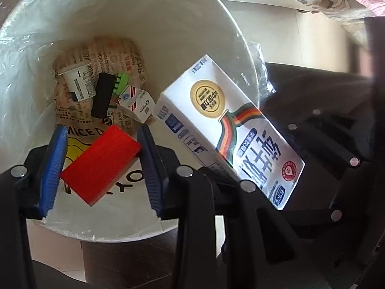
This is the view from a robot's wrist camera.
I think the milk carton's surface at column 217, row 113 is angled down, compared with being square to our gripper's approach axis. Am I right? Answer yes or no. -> No.
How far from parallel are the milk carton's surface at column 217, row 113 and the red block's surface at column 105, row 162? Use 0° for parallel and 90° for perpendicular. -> 11 degrees.
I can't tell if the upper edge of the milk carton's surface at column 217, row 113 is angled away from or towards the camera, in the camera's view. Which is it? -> Away.
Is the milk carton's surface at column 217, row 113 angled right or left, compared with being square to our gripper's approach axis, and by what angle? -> Right by 1 degree.
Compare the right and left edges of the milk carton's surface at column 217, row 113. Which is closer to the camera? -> Left.
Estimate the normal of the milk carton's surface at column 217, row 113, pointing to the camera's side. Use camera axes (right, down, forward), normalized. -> x=0.39, y=-0.20, z=-0.90
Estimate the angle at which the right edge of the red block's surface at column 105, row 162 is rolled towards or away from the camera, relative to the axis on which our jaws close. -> Towards by 3 degrees.
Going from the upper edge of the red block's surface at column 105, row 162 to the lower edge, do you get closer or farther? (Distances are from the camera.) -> Closer.
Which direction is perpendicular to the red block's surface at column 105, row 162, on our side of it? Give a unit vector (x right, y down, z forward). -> x=0.31, y=-0.37, z=-0.88
